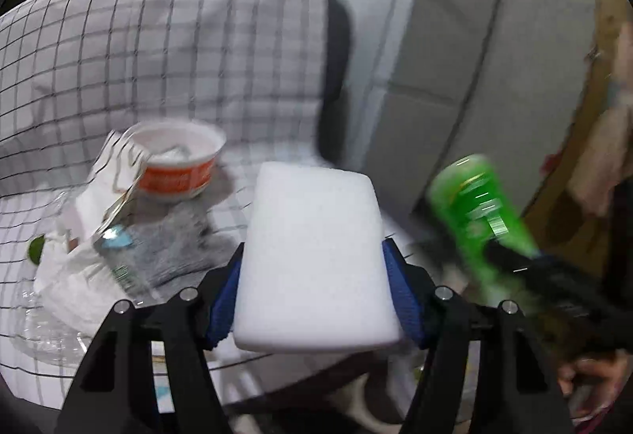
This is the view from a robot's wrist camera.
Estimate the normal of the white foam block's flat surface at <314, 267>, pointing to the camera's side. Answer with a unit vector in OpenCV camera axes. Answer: (0.16, -0.62, -0.77)
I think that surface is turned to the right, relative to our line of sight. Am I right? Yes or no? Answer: yes
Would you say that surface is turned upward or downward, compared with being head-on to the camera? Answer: up
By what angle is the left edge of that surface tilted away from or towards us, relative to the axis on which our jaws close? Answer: 8° towards
